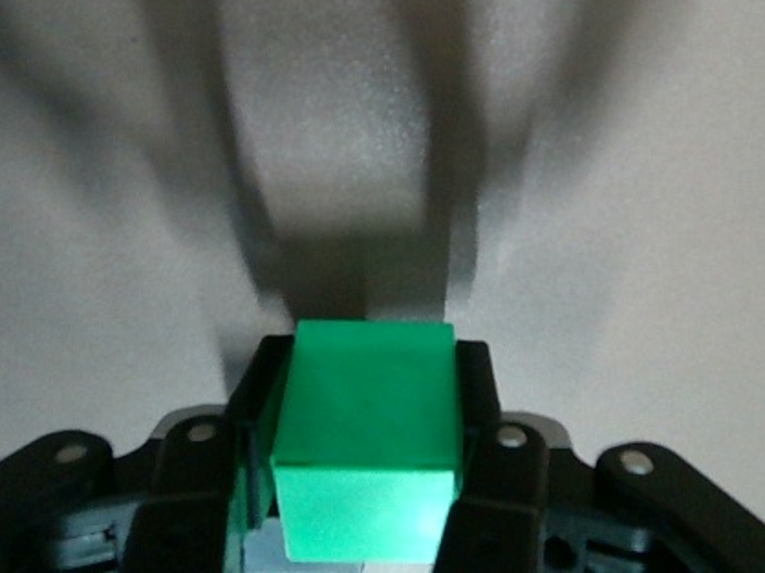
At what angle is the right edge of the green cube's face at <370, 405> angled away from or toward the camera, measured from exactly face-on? 0°
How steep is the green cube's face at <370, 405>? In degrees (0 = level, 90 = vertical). 88°
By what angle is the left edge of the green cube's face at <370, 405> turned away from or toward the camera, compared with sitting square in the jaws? 3° toward
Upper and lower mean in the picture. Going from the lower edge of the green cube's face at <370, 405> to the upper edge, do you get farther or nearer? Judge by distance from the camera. Farther
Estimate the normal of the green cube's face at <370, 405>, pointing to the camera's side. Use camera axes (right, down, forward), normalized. x=0.01, y=-0.69, z=-0.72
